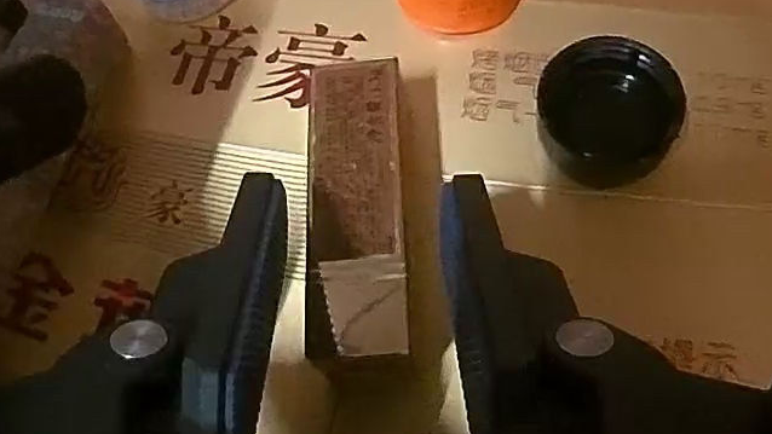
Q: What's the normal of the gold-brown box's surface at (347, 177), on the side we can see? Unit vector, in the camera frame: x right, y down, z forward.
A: x=-0.09, y=-0.37, z=-0.92
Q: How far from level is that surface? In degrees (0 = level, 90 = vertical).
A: 5°
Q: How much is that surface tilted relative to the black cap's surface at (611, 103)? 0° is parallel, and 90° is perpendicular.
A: 8°
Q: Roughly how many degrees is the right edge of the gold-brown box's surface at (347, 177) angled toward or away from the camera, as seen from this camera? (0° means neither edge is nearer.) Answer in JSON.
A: {"direction": "toward", "degrees": 9}
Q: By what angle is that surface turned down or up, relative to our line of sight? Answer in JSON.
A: {"direction": "up", "degrees": 25}
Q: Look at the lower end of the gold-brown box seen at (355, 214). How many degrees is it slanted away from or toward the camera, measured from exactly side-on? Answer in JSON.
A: {"direction": "toward", "degrees": 26}
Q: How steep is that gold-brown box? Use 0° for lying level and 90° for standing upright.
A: 2°
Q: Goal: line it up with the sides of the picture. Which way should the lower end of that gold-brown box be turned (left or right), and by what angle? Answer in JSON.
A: {"turn": "left", "degrees": 2}
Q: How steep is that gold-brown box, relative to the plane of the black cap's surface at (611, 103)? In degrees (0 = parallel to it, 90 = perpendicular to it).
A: 6°
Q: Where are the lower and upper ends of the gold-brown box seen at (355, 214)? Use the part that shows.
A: (360, 369) and (351, 58)
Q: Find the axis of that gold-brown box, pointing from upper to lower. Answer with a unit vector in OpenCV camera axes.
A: x=0.05, y=0.91, z=-0.41
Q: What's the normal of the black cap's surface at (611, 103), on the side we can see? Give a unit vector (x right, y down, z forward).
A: x=-0.21, y=-0.30, z=-0.93
